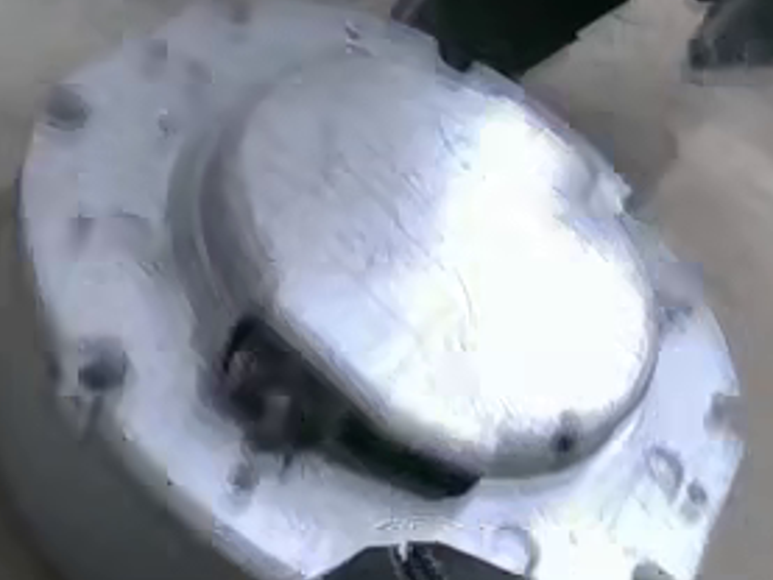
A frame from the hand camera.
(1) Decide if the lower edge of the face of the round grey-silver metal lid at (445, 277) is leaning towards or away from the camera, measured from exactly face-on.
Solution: towards
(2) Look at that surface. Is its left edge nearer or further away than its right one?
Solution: nearer
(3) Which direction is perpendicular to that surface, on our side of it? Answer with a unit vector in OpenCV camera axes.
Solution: (0.43, -0.58, -0.69)
